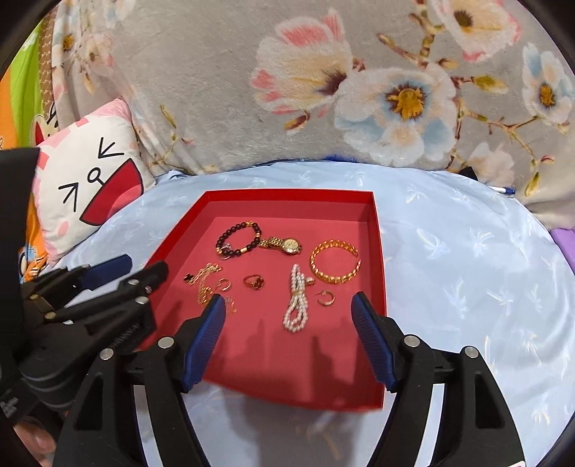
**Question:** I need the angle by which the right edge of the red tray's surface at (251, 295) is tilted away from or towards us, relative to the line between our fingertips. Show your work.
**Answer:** Normal (right, down, forward): x=-0.12, y=-0.74, z=-0.66
Line between the fingertips: x=1.00, y=0.00, z=0.00
Result: 7 degrees towards us.

